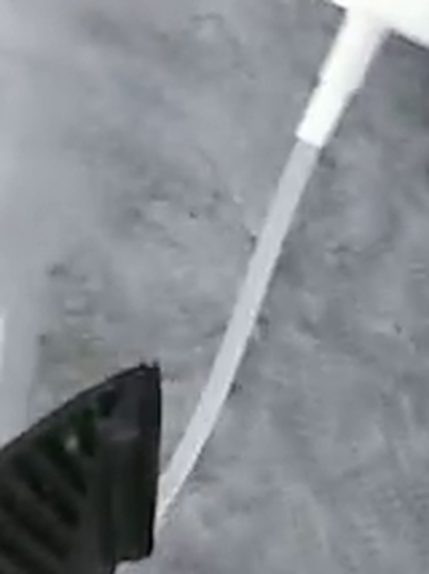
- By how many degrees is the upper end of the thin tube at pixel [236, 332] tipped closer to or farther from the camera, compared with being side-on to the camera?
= 18 degrees closer to the camera
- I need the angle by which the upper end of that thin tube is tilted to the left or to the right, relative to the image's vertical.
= 21 degrees to the right
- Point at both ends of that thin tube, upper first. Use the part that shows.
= [309, 143] and [161, 528]
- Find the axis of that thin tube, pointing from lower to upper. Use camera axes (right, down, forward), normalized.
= (0.34, -0.90, -0.27)
